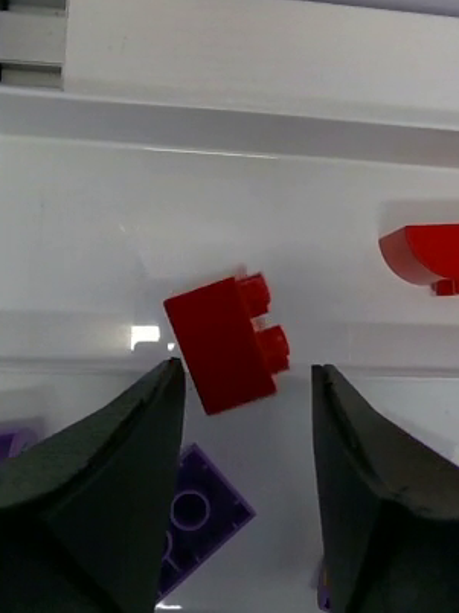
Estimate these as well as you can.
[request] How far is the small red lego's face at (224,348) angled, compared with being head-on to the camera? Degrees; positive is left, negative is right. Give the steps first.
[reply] Normal (right, down, forward): [-0.09, 0.06, -0.99]
Result: 6
